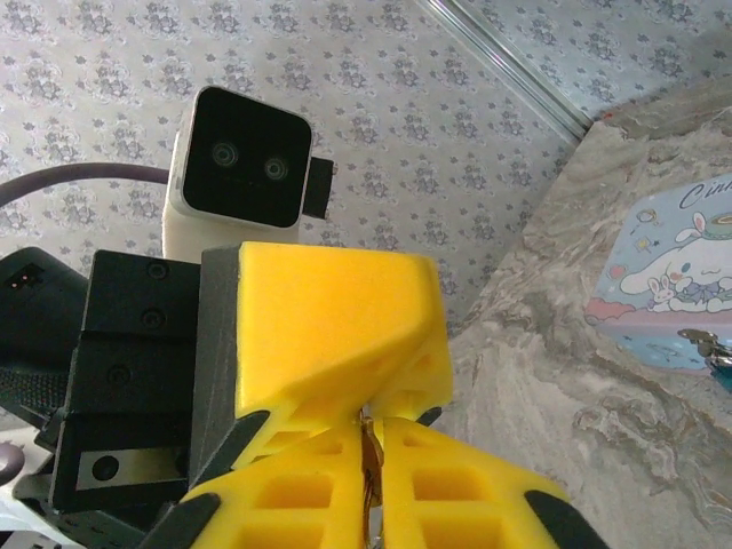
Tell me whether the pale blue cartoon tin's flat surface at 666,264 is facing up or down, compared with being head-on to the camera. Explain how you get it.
Normal (right, down, forward): [-0.81, -0.54, -0.24]
Result: up
